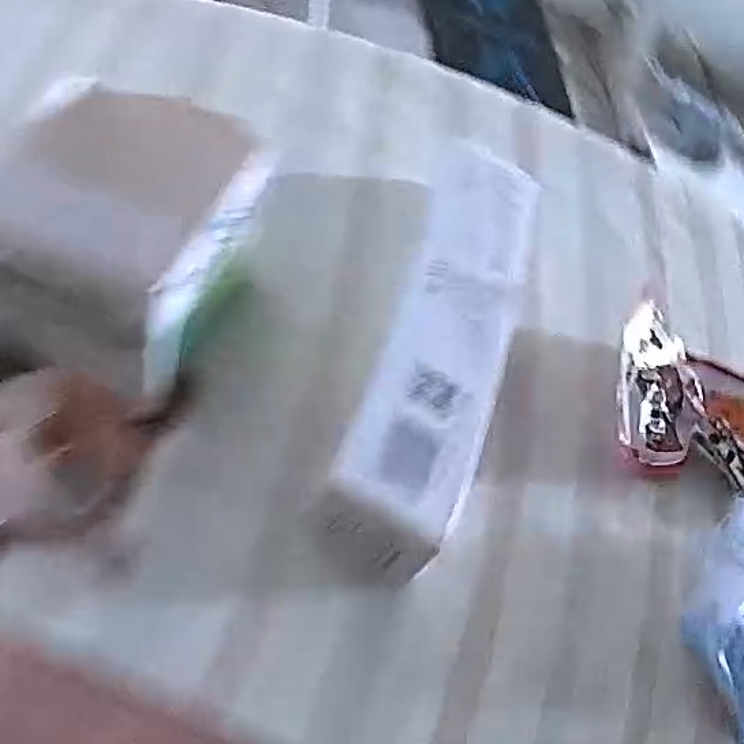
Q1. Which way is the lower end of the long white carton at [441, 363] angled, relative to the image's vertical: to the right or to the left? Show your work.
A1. Ends: lower [366, 570]; upper [493, 152]
Result: left

